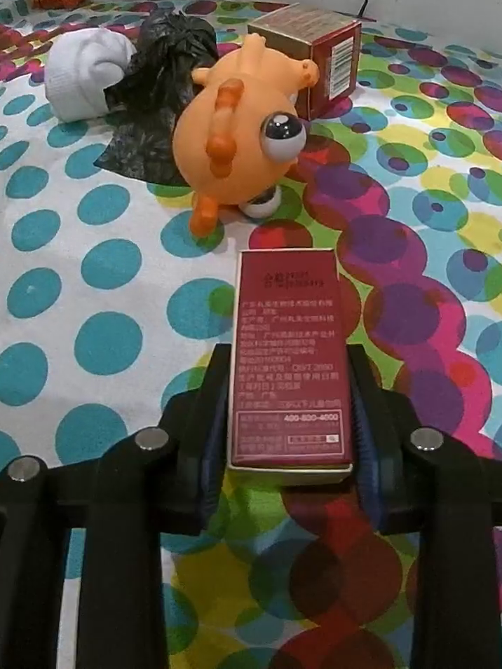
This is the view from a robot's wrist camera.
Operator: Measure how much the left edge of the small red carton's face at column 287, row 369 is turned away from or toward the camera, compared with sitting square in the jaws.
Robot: away by 1°
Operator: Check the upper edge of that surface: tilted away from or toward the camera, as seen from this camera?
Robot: away
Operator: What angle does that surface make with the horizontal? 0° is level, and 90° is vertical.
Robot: 1°
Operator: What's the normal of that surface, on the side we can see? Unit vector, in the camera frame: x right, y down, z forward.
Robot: [-0.08, -0.46, -0.88]
